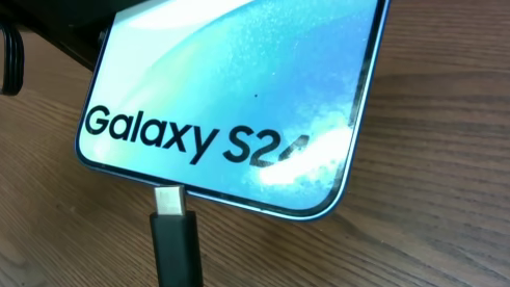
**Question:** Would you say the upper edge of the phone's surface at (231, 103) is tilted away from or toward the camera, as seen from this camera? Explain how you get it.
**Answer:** Normal (right, down, forward): x=-0.20, y=-0.27, z=-0.94
Result: Away from the camera

